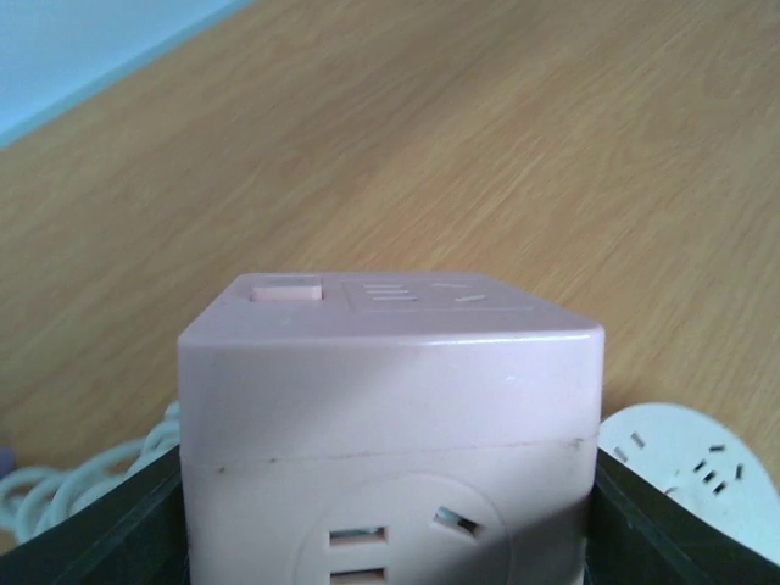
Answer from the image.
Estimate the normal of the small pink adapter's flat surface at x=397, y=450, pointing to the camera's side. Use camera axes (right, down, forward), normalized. (0.13, 0.17, -0.98)
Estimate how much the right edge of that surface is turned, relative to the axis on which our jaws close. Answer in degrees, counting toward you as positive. -8
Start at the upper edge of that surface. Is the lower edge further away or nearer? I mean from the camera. Further away.
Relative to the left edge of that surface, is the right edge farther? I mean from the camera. Yes.
